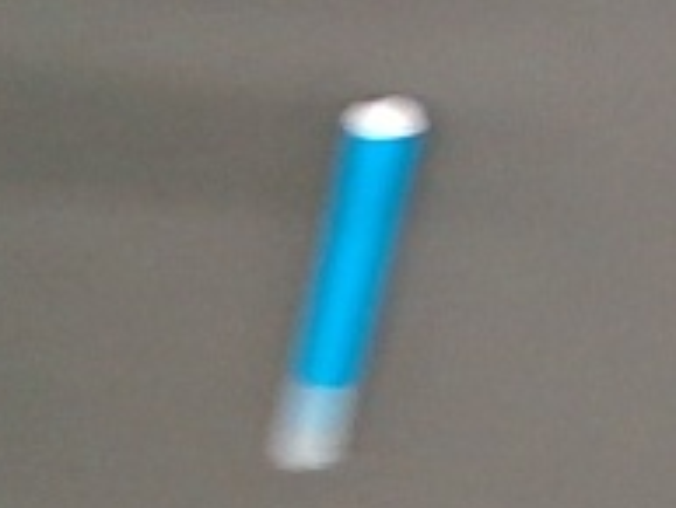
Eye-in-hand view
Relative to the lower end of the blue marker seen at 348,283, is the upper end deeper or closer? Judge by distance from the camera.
Closer.
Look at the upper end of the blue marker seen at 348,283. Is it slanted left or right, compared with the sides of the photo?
Right.
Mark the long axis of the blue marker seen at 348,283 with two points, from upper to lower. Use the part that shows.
392,95 and 304,472
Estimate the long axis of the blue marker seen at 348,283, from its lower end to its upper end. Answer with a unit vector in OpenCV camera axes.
[0.17, -0.75, -0.64]
